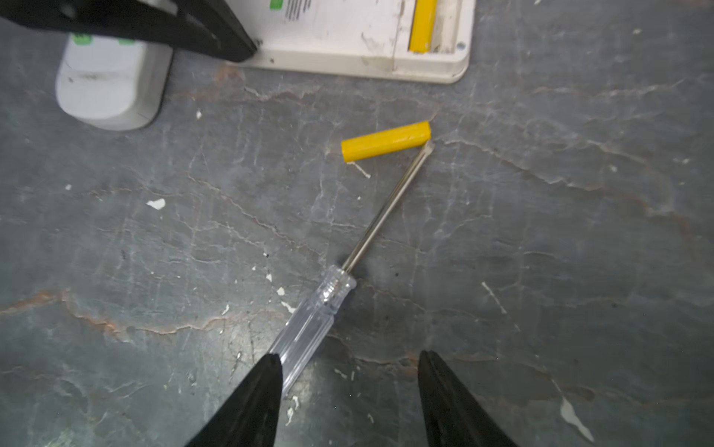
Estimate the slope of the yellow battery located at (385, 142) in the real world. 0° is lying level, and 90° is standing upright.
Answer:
0°.
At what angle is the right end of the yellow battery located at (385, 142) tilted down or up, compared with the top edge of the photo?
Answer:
Up by 14°.
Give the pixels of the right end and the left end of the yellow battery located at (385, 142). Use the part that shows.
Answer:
(430, 131) and (342, 152)
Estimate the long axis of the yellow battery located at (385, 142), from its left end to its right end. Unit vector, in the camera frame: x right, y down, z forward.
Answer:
(0.98, -0.20, -0.08)
